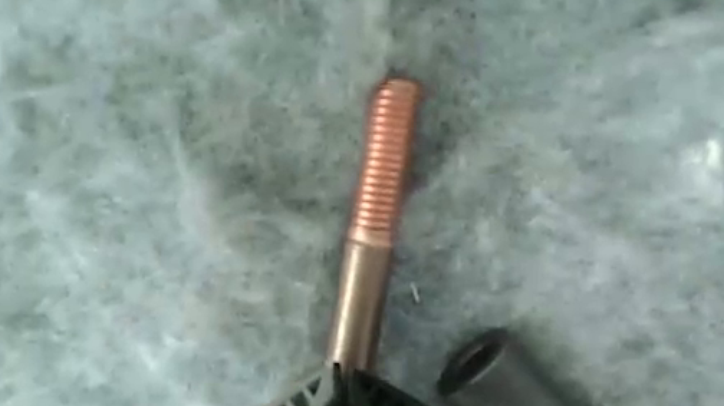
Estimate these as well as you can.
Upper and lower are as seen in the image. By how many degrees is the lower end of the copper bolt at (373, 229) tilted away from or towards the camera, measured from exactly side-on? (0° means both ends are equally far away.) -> away by 5°
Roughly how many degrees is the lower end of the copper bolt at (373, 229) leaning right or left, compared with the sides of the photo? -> left by 10°
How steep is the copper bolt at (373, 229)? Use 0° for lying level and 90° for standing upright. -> 4°
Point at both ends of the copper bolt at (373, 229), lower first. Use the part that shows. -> (349, 371) and (399, 77)
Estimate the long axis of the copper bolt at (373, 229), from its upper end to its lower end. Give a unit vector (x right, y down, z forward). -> [-0.17, 0.98, 0.05]
